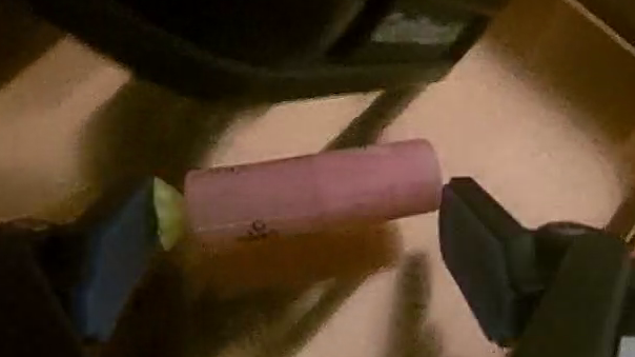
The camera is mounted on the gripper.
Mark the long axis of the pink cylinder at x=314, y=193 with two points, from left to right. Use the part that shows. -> x=186, y=212 and x=441, y=170
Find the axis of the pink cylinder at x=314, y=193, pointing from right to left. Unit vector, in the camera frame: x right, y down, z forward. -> [-0.98, 0.16, -0.08]
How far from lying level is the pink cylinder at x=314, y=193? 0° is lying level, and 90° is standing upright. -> 1°
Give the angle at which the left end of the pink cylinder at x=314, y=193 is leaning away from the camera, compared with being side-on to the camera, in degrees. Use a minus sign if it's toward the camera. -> -4
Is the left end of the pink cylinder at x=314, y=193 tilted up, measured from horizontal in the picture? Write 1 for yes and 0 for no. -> 0
